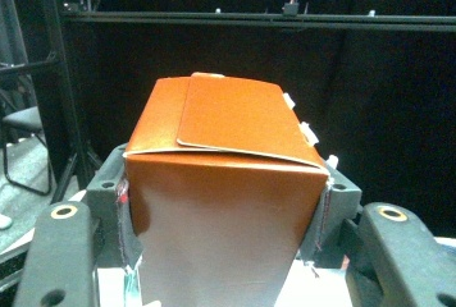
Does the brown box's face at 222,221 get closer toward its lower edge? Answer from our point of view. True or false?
false
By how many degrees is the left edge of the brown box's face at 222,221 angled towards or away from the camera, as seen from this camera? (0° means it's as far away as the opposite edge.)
towards the camera by 6 degrees
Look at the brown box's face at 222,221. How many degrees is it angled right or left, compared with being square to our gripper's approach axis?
left by 2 degrees
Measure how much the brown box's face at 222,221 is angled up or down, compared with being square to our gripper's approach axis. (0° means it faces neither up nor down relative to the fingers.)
down by 12 degrees
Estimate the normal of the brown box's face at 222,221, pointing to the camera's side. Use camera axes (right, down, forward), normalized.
[0.10, 0.48, -0.87]
